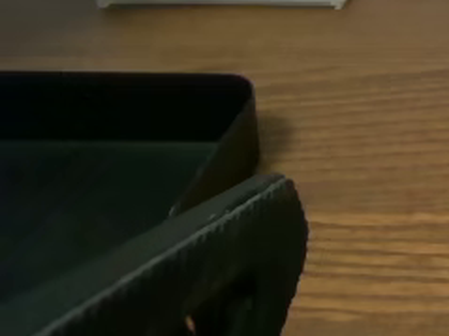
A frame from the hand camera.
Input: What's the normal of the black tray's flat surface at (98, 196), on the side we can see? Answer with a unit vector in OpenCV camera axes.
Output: x=-0.29, y=-0.70, z=-0.65
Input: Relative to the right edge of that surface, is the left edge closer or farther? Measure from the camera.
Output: Farther.
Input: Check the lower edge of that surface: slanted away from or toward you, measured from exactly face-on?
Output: Toward me.
